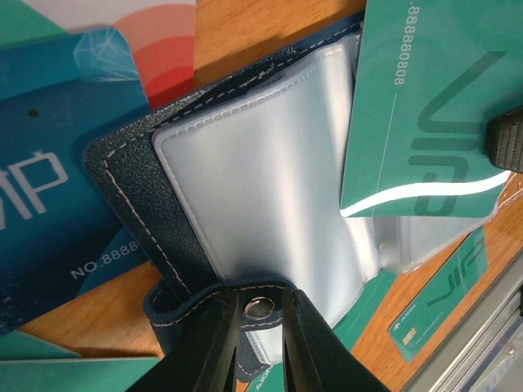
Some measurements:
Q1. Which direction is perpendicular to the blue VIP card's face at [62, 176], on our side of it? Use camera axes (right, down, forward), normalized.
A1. [0.54, 0.35, -0.77]

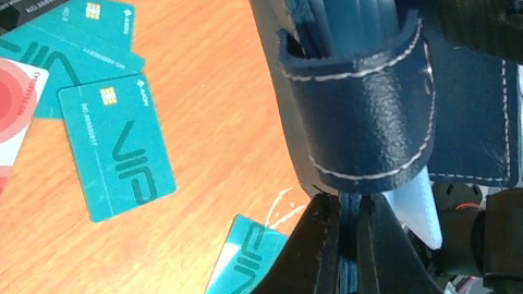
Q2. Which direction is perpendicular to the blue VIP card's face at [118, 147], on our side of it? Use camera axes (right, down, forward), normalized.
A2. [0.52, -0.07, -0.85]

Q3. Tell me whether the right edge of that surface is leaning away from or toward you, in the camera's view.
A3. away

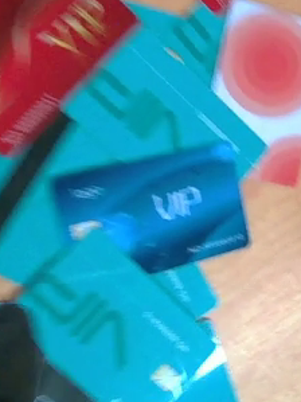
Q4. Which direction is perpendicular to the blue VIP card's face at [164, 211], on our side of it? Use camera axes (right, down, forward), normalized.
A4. [0.18, 0.09, -0.98]

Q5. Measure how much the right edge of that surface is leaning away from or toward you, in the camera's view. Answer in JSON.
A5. {"direction": "away", "degrees": 12}

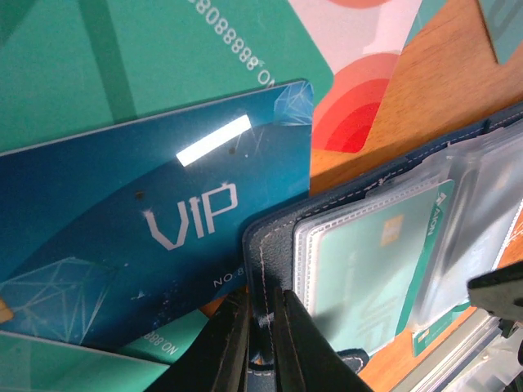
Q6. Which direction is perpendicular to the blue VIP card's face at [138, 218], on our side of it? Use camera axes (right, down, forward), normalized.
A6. [0.52, 0.45, -0.73]

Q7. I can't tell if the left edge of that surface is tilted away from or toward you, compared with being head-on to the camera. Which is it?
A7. toward

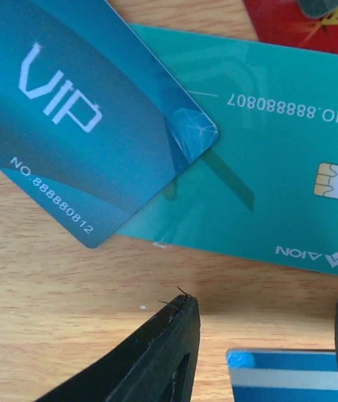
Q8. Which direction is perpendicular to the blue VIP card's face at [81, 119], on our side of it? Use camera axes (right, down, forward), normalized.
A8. [-0.36, 0.40, -0.84]

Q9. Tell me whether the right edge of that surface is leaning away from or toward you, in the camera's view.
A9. toward

